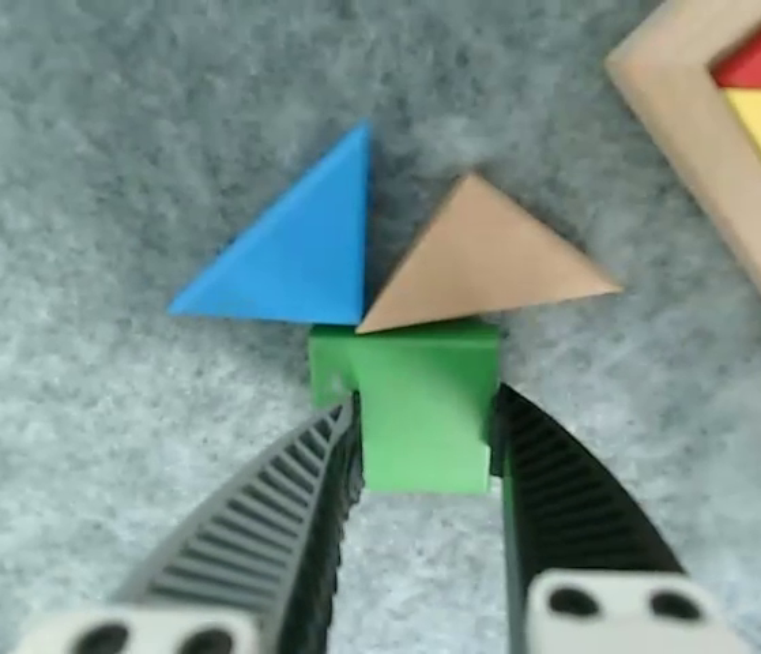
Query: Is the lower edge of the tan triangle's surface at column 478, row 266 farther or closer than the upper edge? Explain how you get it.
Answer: Normal (right, down, forward): (0.00, 0.44, -0.90)
Result: Farther.
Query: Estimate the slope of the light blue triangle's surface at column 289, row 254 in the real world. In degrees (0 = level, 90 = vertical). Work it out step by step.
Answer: Normal (right, down, forward): (-0.03, 0.42, -0.91)
Up: (-0.01, 0.41, -0.91)
Result: 1 deg.
